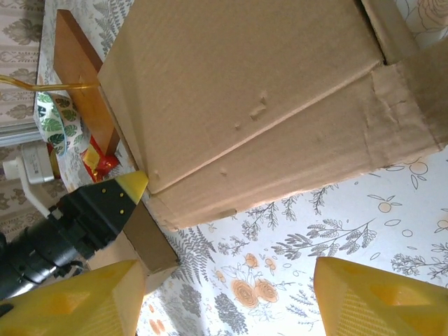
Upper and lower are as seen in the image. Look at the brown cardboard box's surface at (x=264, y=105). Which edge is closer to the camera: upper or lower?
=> upper
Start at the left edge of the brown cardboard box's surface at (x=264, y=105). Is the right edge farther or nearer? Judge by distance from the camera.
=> nearer
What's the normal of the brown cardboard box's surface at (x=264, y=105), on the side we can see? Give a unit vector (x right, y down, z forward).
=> [-0.65, 0.31, -0.69]
